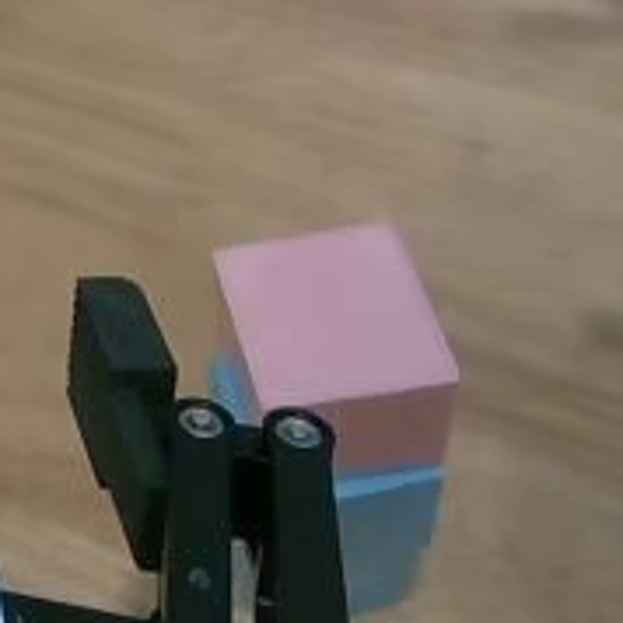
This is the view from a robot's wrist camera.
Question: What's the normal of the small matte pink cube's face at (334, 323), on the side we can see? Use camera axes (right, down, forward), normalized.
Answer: [0.06, -0.50, -0.86]

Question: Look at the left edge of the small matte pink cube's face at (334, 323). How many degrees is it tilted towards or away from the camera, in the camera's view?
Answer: Towards by 5 degrees

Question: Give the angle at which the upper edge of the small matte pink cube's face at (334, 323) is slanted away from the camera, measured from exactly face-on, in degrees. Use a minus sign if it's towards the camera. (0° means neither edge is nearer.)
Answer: 30

